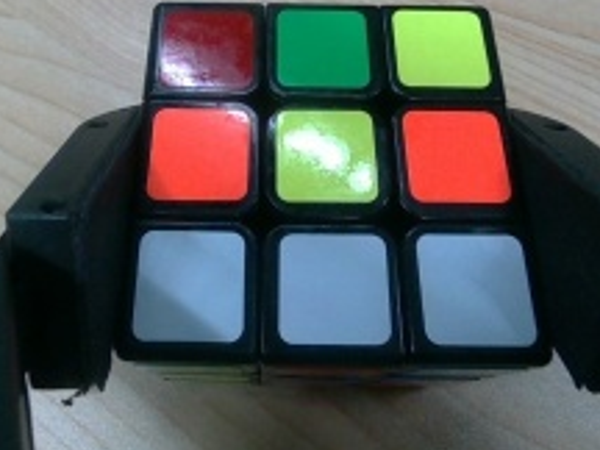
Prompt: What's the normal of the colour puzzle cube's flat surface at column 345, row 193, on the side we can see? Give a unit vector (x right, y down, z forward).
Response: [0.08, -0.31, -0.95]

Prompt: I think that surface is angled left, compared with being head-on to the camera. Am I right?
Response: no

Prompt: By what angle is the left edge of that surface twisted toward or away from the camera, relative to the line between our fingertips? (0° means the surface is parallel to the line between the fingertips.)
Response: toward by 1 degree

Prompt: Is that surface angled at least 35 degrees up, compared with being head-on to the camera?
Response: no

